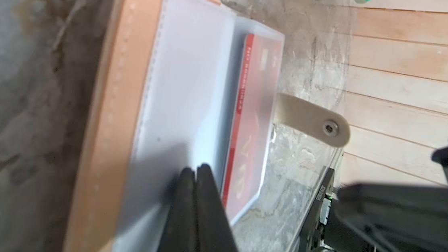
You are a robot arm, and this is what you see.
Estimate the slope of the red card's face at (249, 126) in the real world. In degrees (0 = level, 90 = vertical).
1 degree.
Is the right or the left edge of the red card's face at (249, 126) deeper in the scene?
The right edge.
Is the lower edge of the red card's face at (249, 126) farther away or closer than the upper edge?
Farther away.
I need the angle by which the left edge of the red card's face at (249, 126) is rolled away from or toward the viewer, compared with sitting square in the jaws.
54 degrees toward the viewer.
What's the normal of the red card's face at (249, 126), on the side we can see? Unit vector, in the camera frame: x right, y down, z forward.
x=0.87, y=0.28, z=-0.41
